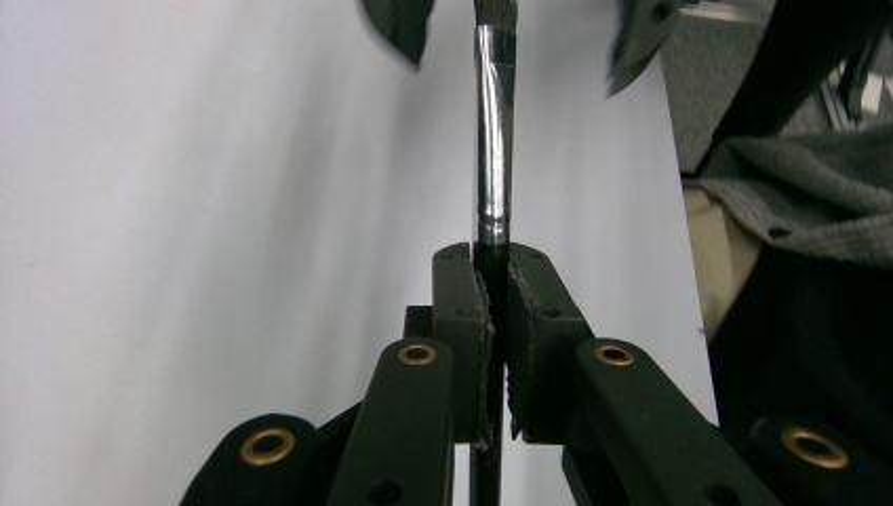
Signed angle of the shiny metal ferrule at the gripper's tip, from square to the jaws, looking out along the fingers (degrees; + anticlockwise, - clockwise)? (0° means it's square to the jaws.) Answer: -1
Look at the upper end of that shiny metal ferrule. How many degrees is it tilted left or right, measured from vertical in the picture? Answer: Right by 3 deg
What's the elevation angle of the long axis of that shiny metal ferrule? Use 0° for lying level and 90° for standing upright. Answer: 33 deg
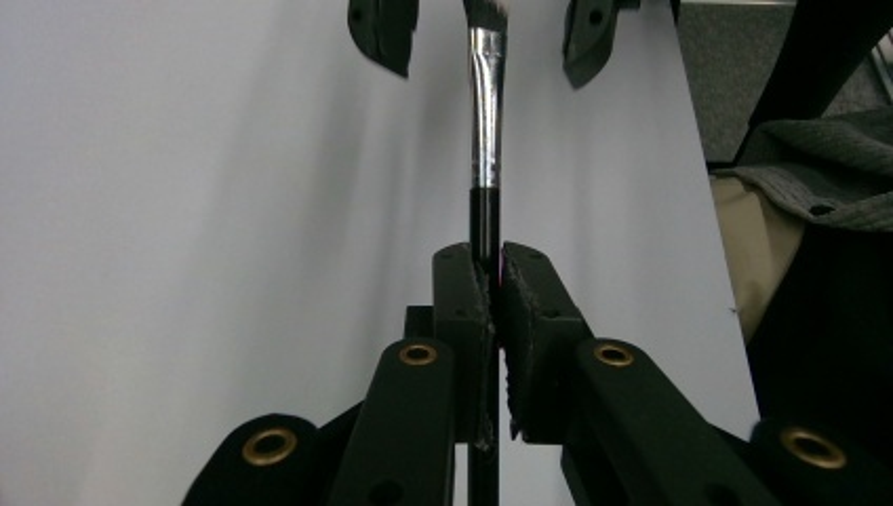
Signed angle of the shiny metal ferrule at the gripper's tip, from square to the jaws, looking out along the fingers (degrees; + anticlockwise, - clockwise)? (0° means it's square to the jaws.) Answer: -1
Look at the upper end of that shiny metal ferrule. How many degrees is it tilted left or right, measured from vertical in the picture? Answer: Right by 1 deg
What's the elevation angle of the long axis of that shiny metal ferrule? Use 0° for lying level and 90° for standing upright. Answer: 23 deg
